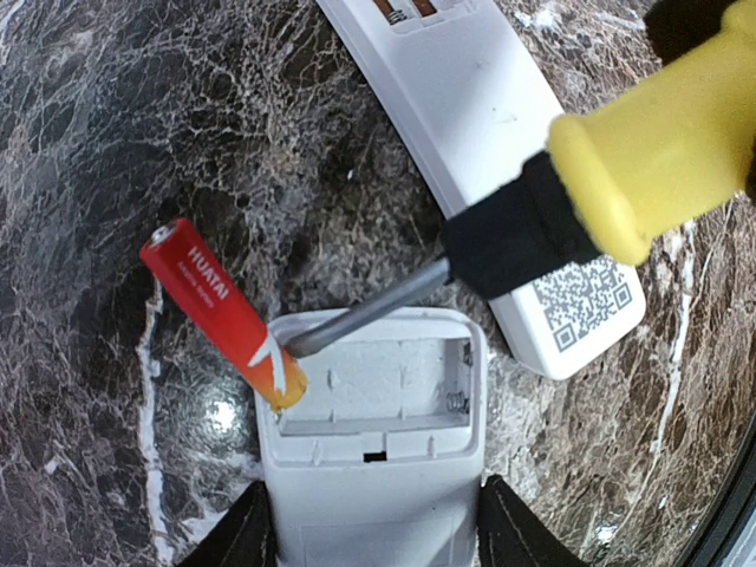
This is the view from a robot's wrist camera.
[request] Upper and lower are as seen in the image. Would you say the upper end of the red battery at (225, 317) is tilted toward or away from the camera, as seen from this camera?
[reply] Toward
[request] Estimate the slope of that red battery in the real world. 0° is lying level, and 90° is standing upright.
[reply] 28°
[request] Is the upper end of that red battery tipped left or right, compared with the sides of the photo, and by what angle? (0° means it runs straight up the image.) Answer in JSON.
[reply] {"direction": "left", "degrees": 39}
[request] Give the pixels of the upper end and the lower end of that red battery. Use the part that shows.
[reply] (157, 229) and (298, 401)
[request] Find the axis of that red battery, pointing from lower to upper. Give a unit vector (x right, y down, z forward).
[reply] [-0.40, -0.74, -0.55]
